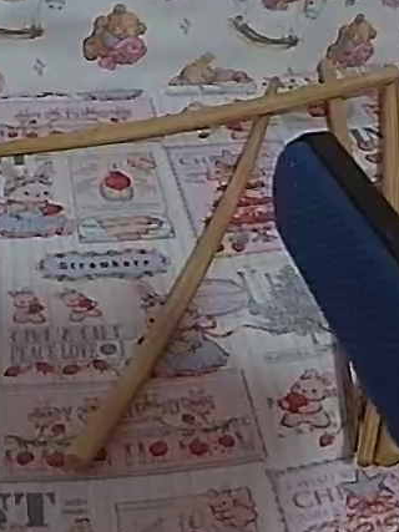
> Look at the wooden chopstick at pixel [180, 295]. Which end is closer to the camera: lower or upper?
the lower end
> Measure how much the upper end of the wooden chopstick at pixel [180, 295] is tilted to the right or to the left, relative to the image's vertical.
29° to the right
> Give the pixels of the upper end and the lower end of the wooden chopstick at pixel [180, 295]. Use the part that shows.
[271, 110] and [73, 471]
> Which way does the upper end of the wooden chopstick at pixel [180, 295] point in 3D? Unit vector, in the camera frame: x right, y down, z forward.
(0.30, -0.62, 0.73)
